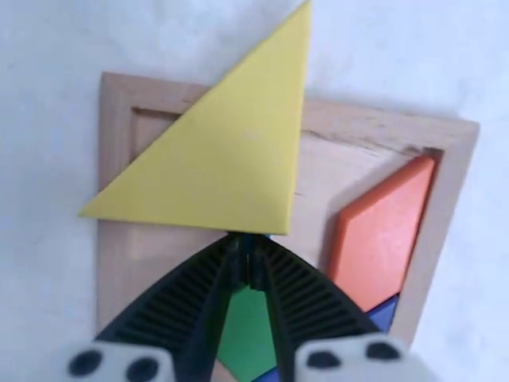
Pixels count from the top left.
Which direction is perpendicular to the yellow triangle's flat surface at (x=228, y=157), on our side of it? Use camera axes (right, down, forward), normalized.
[0.00, 0.19, -0.98]
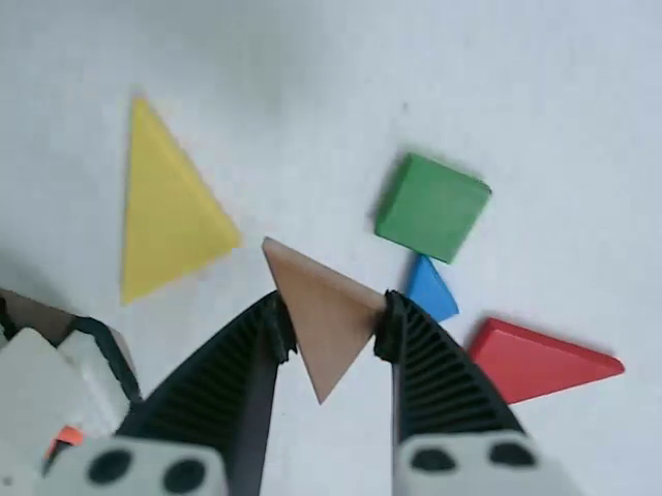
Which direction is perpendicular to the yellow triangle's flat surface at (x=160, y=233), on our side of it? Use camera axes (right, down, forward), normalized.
[-0.10, 0.47, -0.88]
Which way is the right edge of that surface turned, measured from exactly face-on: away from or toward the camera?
toward
